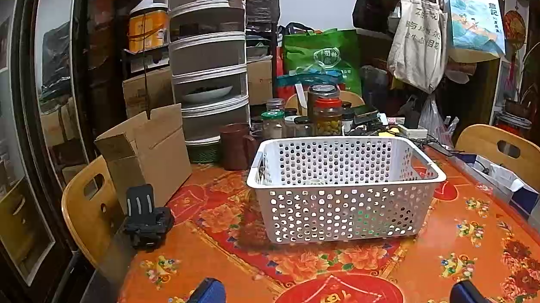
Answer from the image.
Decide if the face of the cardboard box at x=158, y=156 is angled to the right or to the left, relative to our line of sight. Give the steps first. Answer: Normal (right, down, forward): (0.98, -0.01, -0.19)
Result: Right.
